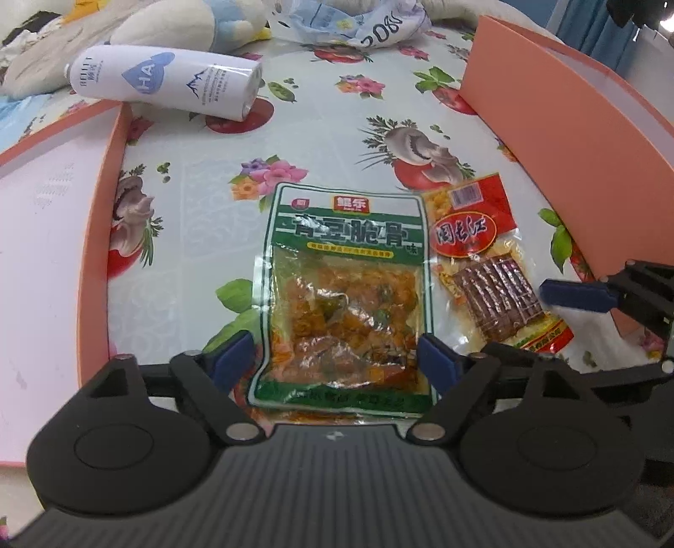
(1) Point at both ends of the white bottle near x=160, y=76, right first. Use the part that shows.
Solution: x=256, y=95 and x=65, y=69
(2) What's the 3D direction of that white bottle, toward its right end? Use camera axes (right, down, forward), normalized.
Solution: x=0.94, y=0.27, z=0.22
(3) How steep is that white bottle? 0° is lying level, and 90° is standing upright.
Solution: 14°
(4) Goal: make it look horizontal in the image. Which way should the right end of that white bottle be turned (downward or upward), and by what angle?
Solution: turn it up by 8°
